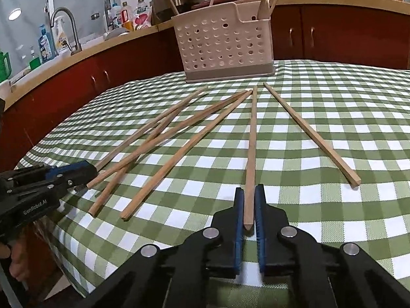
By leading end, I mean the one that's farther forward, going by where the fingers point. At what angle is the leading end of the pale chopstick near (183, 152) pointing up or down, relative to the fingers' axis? 23 degrees up
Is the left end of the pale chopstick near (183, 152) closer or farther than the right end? closer
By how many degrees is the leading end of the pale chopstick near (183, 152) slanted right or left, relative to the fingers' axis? 27 degrees right
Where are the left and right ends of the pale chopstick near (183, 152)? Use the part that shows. (120, 216) and (251, 90)
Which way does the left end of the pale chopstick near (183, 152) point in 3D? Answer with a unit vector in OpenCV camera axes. (-0.56, 0.59, -0.58)
